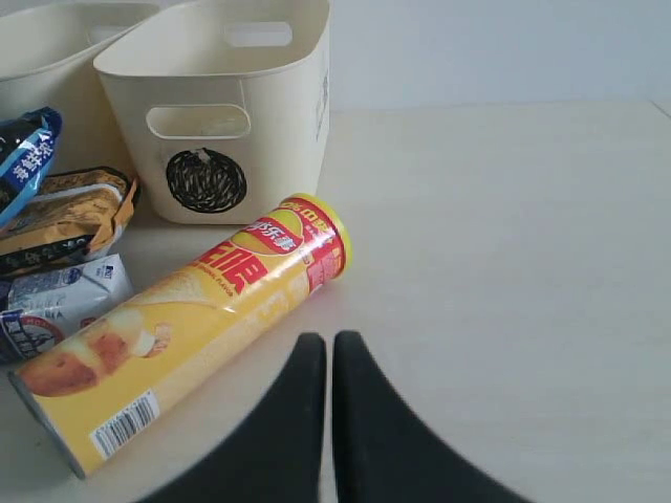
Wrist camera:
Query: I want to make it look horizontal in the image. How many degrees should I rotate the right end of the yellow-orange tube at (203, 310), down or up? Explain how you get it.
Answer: Ends: right (333, 211); left (45, 431)
Result: turn it down by 37 degrees
